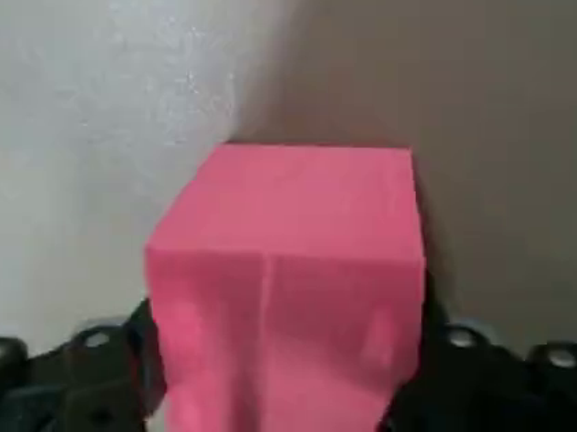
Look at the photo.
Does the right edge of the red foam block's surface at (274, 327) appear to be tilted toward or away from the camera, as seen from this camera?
toward the camera
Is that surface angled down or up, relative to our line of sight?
down
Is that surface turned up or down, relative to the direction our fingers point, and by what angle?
9° down
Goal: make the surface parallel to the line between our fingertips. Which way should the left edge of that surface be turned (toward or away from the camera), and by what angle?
turn it 2° toward the camera
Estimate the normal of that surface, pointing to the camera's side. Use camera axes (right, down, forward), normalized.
x=-0.13, y=0.47, z=-0.88
